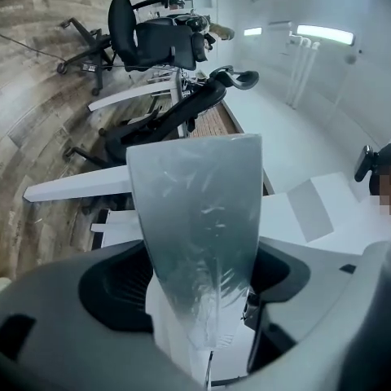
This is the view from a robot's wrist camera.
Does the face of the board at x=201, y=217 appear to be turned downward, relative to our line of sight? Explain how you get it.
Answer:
Normal (right, down, forward): x=0.02, y=0.24, z=-0.97
Result: Yep.
